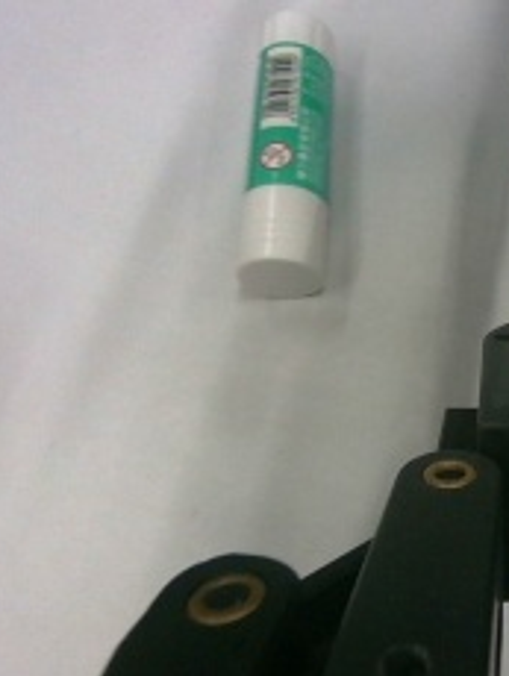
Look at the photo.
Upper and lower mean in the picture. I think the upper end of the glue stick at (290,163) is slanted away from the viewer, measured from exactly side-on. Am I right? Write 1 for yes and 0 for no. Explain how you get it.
Ends: upper (304,14); lower (277,300)
Axis, lower to upper (right, down, forward): x=0.09, y=-0.93, z=0.36
Result: 1
